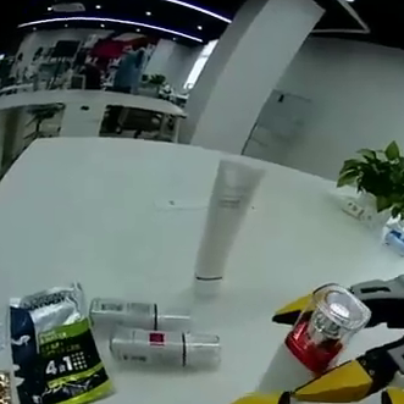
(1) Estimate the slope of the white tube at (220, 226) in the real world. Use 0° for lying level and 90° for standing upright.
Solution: 88 deg
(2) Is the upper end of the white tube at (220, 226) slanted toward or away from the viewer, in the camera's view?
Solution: Toward
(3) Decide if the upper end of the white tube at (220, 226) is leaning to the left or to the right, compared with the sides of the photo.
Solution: Right
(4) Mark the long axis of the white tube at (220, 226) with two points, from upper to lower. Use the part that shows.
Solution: (243, 162) and (203, 292)
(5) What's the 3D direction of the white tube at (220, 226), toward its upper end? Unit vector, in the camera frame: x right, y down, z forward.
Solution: (0.25, -0.90, -0.35)
